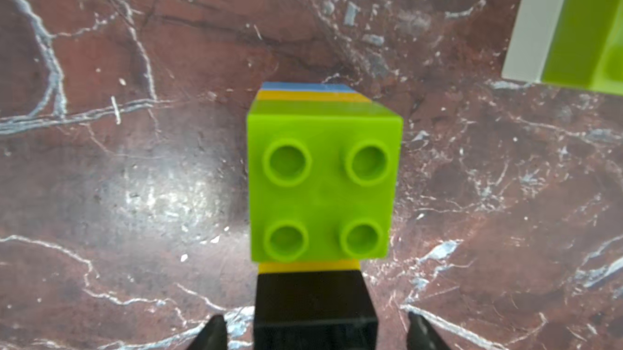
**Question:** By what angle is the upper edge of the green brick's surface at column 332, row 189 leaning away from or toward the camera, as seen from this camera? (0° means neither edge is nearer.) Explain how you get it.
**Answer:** Normal (right, down, forward): [0.10, 0.34, -0.94]
Result: 22° toward the camera.

